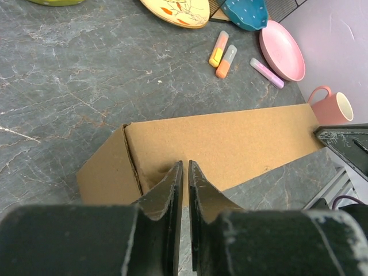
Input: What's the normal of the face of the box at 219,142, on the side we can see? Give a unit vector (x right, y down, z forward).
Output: x=0.51, y=-0.34, z=-0.79
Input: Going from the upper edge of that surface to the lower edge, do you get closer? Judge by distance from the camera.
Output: Yes.
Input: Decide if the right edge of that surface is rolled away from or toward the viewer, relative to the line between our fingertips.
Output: Away.
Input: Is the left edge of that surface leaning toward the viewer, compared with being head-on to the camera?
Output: Yes.
